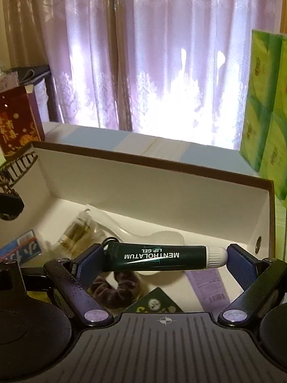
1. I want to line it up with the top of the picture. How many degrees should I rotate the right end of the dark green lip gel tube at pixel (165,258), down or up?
0 degrees
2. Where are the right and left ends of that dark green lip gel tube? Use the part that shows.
(227,257) and (104,256)
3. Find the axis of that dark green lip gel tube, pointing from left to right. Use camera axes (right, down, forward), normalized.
(0.99, -0.02, -0.17)
